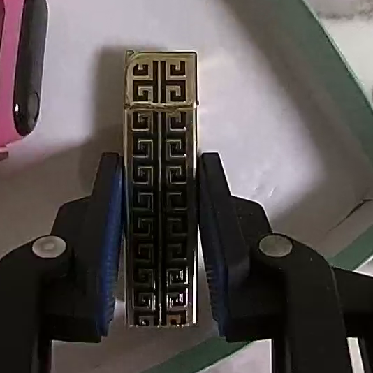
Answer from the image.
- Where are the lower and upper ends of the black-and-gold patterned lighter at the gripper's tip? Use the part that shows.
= (x=163, y=328) and (x=158, y=50)
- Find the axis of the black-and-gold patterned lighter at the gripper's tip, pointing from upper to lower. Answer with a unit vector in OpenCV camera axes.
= [0.02, 0.98, 0.19]
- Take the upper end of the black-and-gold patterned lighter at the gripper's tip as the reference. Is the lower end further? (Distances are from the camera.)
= Yep.
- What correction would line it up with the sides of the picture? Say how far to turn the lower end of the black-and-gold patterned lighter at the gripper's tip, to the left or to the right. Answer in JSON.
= {"turn": "left", "degrees": 1}
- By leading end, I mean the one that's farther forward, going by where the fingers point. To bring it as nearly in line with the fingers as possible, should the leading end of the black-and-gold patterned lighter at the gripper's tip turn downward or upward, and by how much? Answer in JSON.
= {"turn": "down", "degrees": 68}
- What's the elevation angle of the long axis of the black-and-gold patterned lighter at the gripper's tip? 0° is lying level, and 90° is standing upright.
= 4°.
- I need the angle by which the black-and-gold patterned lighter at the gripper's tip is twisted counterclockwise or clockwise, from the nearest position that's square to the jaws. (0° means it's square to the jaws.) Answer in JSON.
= {"direction": "CCW", "degrees": 1}
